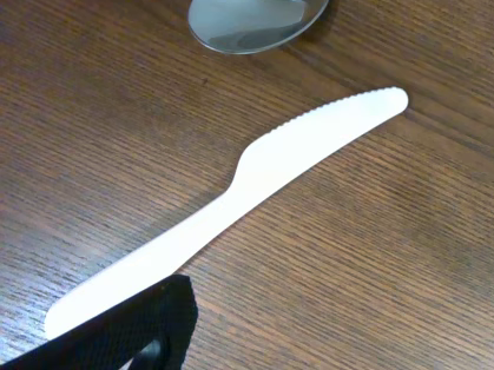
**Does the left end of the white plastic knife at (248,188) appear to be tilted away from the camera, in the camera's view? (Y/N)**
Y

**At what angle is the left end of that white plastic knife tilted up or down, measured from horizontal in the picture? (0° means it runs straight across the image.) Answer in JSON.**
{"direction": "down", "degrees": 37}

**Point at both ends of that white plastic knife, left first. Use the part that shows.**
(48,338) and (395,78)

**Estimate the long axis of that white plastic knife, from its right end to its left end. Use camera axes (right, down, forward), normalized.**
(-0.75, 0.59, 0.28)

